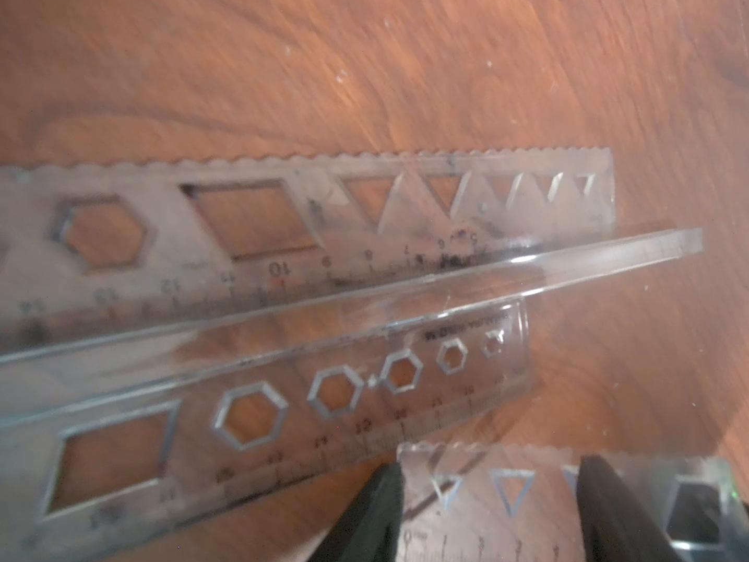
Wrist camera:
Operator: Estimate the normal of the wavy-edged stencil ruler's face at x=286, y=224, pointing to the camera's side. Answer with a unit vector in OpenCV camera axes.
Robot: (0.13, 0.07, -0.99)
